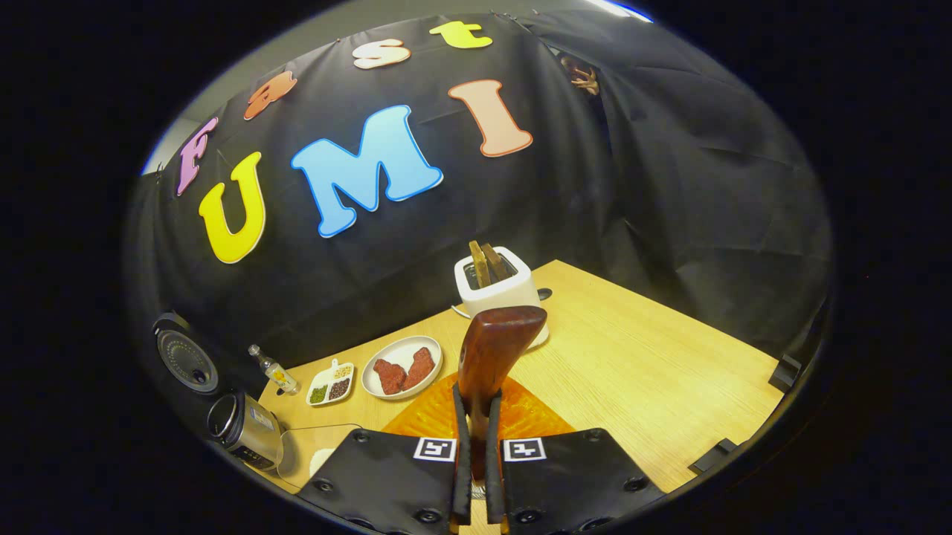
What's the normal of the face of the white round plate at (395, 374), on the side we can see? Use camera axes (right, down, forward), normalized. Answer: [-0.38, -0.84, -0.38]
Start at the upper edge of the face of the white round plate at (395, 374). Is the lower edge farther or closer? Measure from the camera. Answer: closer
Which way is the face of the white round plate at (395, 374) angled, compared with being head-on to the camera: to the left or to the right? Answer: left
